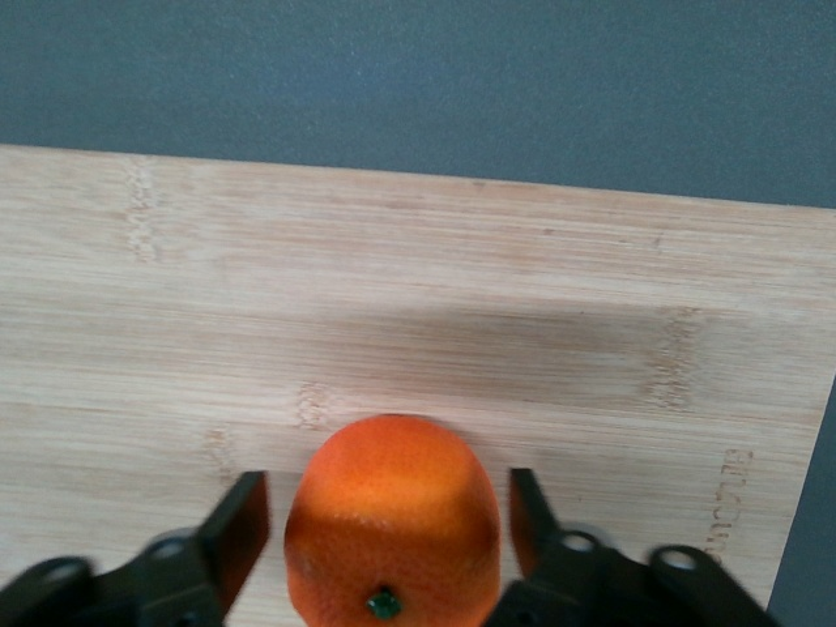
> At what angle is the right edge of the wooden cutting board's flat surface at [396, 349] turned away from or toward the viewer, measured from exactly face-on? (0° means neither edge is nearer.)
Toward by 5°
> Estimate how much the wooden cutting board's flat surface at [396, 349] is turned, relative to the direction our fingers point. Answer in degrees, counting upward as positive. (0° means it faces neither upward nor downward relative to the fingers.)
-9
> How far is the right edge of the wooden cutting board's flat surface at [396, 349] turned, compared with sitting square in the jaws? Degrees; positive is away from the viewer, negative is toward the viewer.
-2
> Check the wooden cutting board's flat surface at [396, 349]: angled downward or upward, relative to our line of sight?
Down
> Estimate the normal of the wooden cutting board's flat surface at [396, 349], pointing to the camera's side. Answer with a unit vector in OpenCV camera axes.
(-0.05, 0.22, -0.97)
